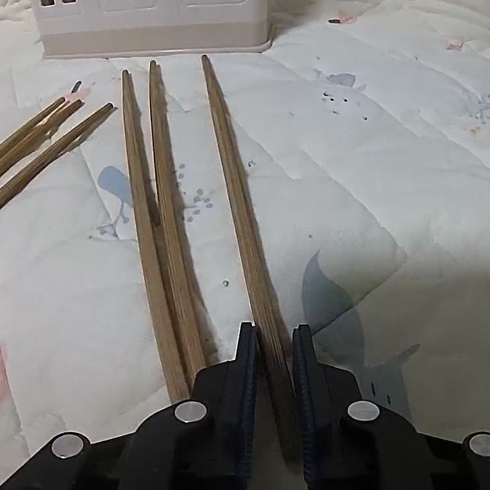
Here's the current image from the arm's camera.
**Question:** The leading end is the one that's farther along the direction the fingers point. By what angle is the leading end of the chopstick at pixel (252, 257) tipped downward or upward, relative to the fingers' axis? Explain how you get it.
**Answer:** Ends: upper (207, 54); lower (300, 458)
Axis, lower to upper (right, down, forward): (-0.17, -0.78, 0.61)
Fingers: (0.06, -0.28, 0.96)
Result: Upward by 37 degrees.

